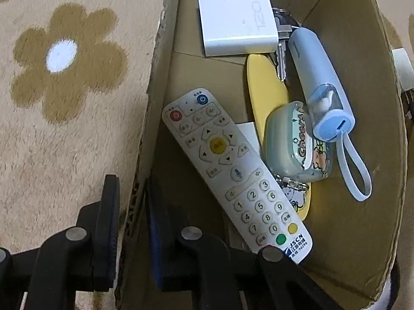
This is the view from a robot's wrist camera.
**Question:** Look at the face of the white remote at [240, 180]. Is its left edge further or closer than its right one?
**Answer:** Closer.

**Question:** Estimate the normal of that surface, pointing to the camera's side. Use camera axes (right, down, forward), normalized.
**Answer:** [0.20, -0.24, -0.95]

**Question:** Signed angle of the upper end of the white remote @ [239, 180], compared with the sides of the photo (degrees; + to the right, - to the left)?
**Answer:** -36

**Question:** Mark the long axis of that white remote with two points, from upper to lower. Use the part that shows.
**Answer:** [176, 98] and [297, 263]

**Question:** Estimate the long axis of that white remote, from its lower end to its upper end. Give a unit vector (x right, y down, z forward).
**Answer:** [-0.61, -0.79, 0.06]

